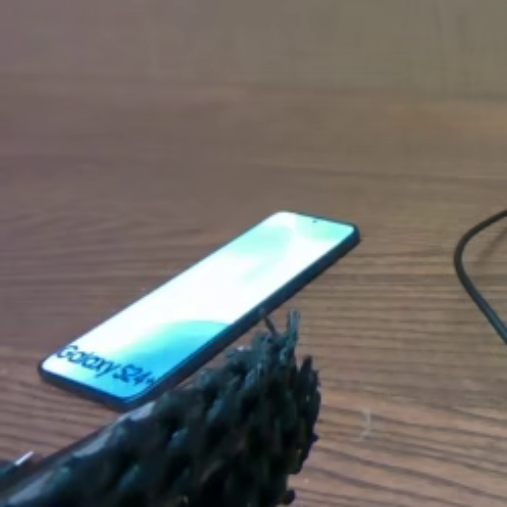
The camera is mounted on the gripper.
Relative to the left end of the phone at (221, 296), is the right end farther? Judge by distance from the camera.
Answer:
yes
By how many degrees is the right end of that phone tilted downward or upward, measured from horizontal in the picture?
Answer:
up by 36°
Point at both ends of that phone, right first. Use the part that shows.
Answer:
(340, 210) and (68, 404)
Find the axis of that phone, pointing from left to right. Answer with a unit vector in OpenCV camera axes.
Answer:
x=0.70, y=-0.53, z=0.47
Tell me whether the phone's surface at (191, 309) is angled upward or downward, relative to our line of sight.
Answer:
up
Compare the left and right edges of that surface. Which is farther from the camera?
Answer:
left
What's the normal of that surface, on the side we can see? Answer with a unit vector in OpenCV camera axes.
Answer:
x=-0.29, y=-0.82, z=-0.50
